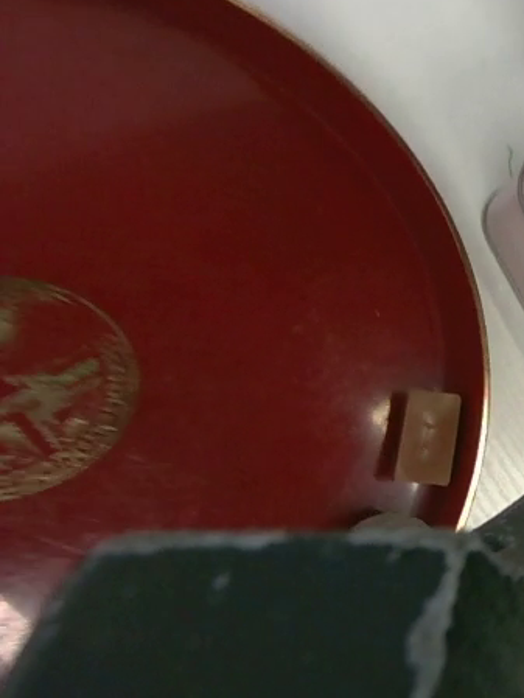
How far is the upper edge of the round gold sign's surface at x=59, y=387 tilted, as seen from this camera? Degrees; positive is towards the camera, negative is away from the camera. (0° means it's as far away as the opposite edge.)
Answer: -5
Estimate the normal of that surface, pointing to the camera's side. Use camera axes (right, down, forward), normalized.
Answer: (0.05, -0.13, -0.99)
